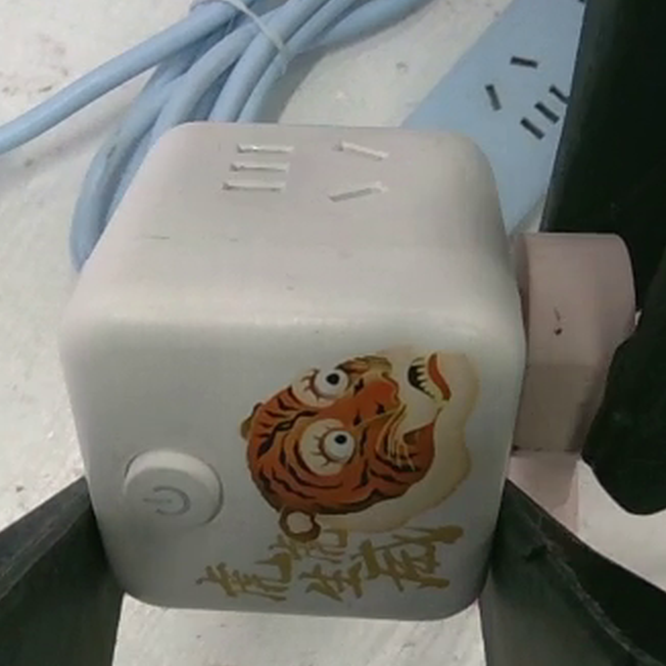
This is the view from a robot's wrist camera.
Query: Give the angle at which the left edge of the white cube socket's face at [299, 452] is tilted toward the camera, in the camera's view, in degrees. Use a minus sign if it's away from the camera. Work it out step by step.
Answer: Normal (right, down, forward): [-0.02, 0.53, -0.85]
Result: -4
